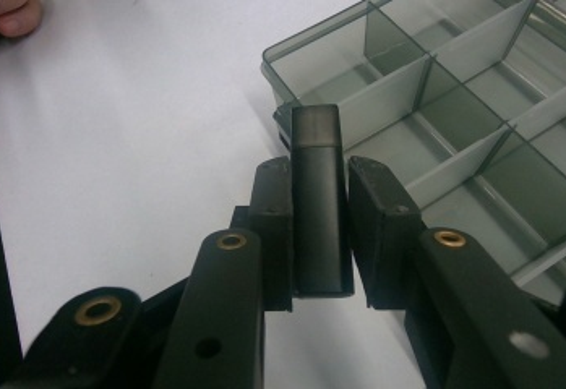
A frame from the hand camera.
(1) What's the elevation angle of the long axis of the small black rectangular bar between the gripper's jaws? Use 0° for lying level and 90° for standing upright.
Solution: 5 deg.
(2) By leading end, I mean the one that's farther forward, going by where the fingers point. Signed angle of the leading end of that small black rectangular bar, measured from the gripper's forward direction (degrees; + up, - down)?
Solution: 53
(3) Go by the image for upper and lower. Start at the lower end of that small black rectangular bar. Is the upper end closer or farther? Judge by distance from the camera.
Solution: Farther.
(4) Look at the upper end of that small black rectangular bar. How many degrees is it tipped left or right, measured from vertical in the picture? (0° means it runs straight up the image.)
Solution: 4 deg left.
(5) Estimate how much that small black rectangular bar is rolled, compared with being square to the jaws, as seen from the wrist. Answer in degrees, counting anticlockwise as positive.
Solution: 3
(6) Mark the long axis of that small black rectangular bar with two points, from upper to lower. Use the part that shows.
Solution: (312, 106) and (325, 297)
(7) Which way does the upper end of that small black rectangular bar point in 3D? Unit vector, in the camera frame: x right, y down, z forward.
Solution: (-0.03, -0.94, 0.33)
